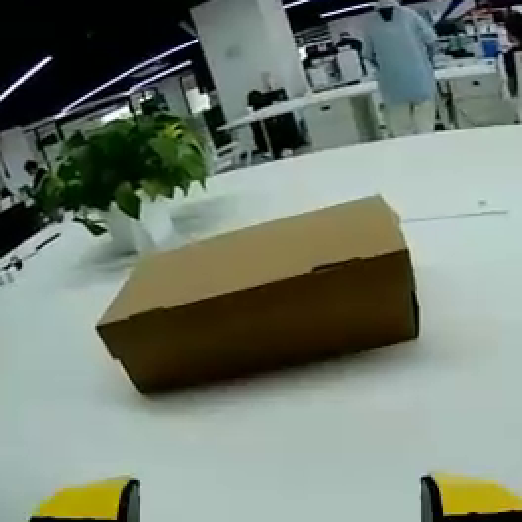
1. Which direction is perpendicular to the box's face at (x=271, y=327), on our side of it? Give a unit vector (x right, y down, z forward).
x=-0.09, y=0.45, z=-0.89
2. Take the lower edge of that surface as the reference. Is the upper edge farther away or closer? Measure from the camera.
closer
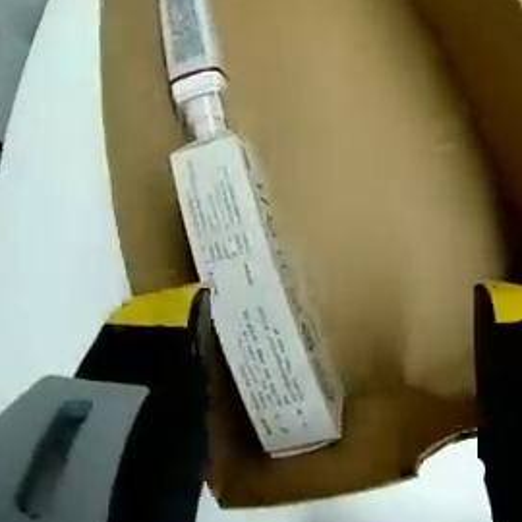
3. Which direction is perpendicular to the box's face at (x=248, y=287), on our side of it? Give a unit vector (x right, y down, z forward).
x=-0.18, y=-0.04, z=-0.98
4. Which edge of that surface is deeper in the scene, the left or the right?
left
